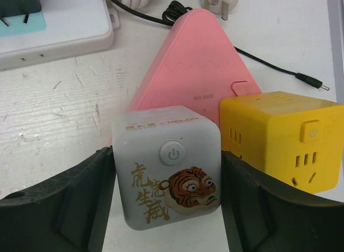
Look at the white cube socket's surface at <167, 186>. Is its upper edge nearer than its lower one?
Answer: yes
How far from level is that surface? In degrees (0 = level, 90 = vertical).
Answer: 6°
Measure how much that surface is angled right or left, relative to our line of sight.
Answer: right by 13°
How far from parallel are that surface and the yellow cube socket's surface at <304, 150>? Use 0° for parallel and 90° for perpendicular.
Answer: 5°
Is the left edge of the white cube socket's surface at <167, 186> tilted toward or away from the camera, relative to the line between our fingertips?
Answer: toward
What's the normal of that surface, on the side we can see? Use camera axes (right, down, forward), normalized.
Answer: [0.22, 0.15, -0.96]
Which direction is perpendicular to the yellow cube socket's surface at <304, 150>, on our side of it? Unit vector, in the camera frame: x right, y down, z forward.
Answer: [0.24, 0.23, -0.94]
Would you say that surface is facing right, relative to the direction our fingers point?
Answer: yes
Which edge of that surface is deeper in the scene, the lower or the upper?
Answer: lower
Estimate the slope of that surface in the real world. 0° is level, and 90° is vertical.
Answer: 11°
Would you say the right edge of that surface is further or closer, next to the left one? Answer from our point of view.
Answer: further
